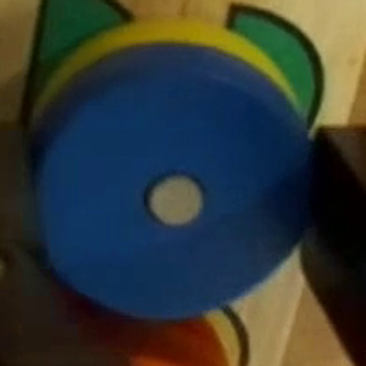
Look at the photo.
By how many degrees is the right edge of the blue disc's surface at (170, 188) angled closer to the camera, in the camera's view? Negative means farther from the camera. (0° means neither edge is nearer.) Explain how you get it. Normal (right, down, forward): [0.22, 0.43, -0.88]
Result: -14
